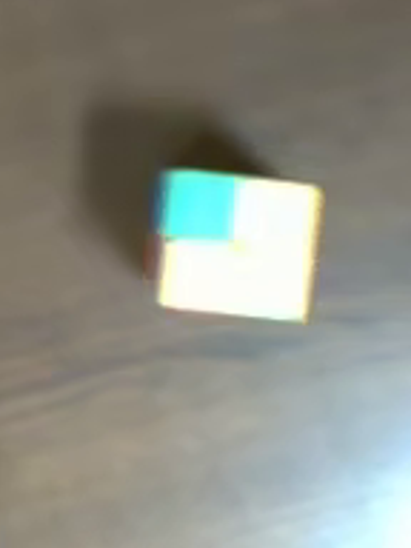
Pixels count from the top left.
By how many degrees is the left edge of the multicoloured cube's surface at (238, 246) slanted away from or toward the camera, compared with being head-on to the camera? 11° toward
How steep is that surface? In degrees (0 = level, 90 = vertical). 1°
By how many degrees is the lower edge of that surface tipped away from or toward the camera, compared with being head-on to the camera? 5° away
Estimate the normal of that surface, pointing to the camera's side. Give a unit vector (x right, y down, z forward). (0.16, 0.12, -0.98)
